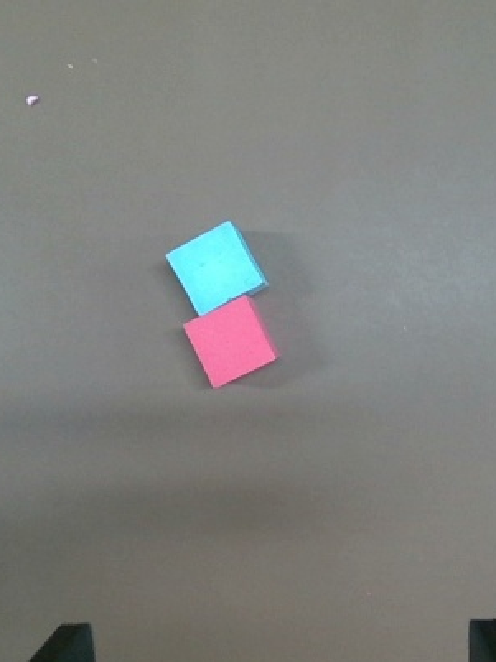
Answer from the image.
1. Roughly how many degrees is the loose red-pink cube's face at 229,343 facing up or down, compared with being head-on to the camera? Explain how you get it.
Normal (right, down, forward): [-0.13, 0.02, -0.99]
Result: Down by 2 degrees
